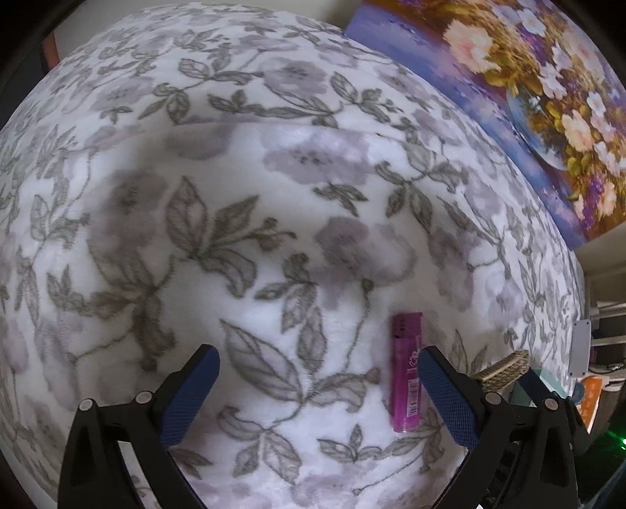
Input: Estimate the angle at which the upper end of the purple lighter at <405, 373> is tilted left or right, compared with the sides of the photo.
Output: right by 1°
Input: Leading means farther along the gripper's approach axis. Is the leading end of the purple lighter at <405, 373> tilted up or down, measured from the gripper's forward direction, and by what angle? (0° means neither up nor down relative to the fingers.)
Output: up by 68°
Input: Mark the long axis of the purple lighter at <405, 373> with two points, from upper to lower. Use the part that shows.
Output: <405, 312> and <402, 432>
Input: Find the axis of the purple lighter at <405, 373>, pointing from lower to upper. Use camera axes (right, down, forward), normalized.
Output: [-0.04, -0.98, 0.21]
